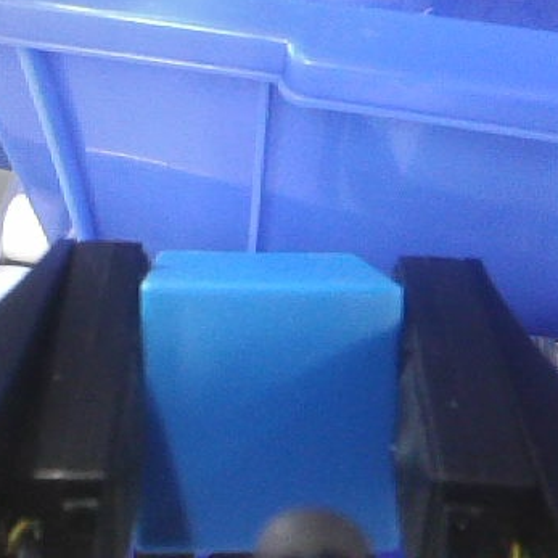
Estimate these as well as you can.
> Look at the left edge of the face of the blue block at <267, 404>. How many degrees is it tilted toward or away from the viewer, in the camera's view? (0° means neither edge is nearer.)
5 degrees toward
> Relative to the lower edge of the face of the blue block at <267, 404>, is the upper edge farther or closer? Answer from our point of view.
Closer
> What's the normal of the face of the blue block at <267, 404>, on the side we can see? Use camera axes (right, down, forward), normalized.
x=0.09, y=0.31, z=-0.95
